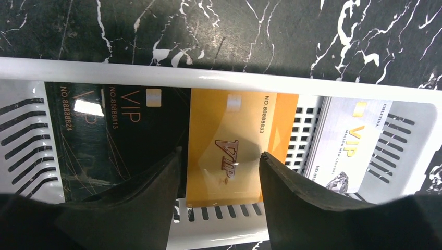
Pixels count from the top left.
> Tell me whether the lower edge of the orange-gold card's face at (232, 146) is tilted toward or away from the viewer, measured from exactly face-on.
away from the viewer
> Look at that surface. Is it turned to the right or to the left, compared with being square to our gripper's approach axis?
to the right
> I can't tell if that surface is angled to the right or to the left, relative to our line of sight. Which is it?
to the right
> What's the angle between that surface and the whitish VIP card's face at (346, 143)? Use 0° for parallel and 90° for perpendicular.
3°
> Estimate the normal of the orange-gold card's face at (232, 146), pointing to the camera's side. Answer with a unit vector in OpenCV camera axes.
[0.23, 0.31, -0.92]
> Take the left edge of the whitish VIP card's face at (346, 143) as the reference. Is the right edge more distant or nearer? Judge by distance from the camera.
more distant
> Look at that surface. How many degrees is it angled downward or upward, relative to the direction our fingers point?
upward by 29°
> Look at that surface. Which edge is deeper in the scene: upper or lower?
the lower edge
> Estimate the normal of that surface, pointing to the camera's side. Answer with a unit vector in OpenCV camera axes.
[0.19, 0.35, -0.92]
